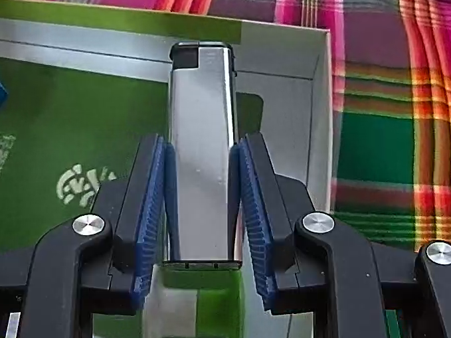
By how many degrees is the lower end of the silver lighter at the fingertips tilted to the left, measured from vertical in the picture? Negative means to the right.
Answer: 0
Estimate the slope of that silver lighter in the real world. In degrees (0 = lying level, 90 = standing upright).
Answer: 8 degrees
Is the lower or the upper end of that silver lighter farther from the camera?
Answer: upper
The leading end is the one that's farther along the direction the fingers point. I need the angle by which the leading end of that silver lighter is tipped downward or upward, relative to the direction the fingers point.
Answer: up by 42 degrees
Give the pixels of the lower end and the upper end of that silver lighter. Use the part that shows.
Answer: (202,263) and (201,42)
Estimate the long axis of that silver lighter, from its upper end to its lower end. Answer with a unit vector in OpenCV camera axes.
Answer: [0.02, 0.96, -0.26]
